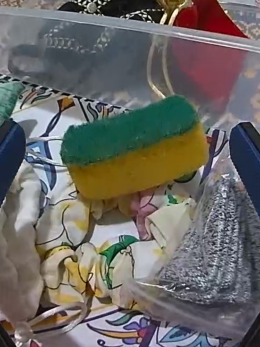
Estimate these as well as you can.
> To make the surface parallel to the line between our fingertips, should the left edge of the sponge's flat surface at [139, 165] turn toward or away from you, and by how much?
turn it 4° away from me
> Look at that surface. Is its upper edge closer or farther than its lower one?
closer
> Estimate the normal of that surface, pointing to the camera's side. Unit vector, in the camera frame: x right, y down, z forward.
[0.09, 0.59, -0.80]
